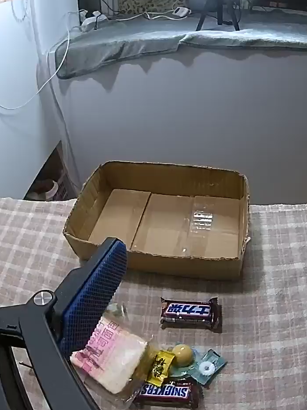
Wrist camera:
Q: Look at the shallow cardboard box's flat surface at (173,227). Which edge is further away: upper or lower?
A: Upper.
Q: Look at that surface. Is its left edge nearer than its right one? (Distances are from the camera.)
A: No.
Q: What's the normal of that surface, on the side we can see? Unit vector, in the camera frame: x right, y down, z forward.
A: (-0.16, -0.67, -0.73)
